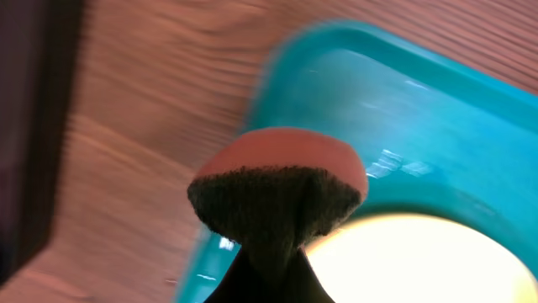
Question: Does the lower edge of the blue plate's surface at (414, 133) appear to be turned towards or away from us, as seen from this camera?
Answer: Away from us.

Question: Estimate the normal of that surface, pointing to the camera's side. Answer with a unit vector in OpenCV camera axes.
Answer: (-0.14, 0.23, -0.96)

